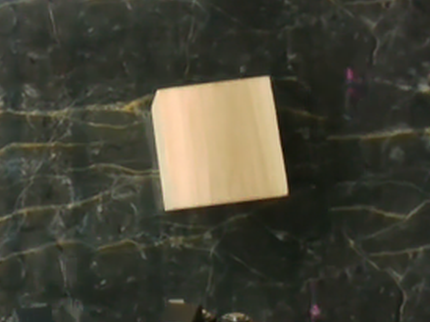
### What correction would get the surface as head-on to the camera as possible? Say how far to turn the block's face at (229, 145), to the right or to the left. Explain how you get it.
Normal (right, down, forward): (0.09, -0.06, -0.99)
Result: Turn it 7 degrees left

